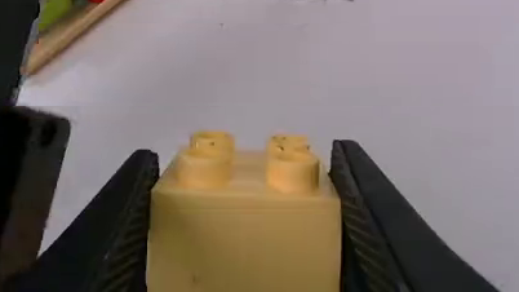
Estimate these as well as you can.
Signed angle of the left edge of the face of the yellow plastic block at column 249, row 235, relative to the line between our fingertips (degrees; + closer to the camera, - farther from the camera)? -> 2
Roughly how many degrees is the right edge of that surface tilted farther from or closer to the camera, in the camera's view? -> 2 degrees farther.
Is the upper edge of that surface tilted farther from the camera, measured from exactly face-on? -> No.
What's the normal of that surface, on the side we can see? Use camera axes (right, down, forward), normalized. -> (0.05, 0.21, -0.98)
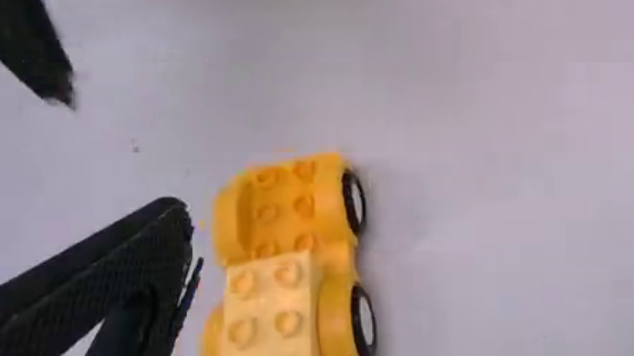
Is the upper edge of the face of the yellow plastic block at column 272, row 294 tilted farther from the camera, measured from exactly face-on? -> Yes.
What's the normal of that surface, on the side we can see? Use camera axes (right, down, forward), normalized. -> (-0.32, -0.41, -0.86)
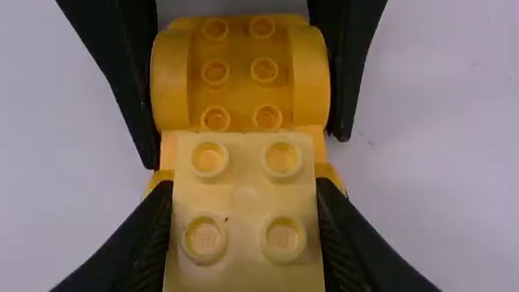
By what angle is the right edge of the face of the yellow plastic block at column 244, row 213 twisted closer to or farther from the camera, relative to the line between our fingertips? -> 0 degrees.
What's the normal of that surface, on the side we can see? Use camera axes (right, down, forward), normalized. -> (0.02, -0.29, -0.96)
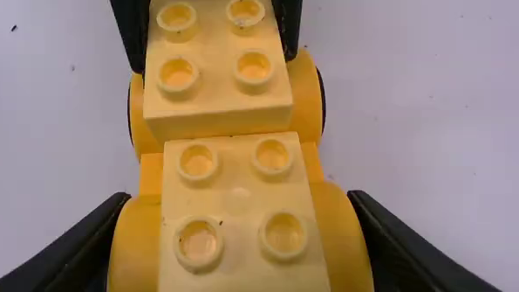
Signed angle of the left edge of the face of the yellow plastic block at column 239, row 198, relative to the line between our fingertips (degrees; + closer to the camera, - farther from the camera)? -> 3
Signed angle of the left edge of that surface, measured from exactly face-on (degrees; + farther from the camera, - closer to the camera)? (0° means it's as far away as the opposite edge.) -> -2
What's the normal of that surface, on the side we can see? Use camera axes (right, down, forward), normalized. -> (0.09, -0.46, -0.88)
